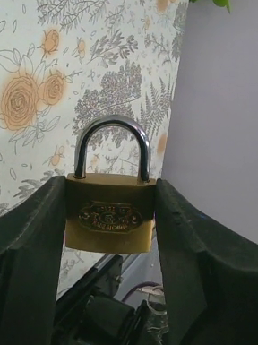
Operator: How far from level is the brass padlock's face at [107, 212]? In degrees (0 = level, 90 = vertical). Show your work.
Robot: Normal (right, down, forward): (0.00, 0.32, -0.95)
Up: (0.89, 0.27, -0.36)
Result: 65°.
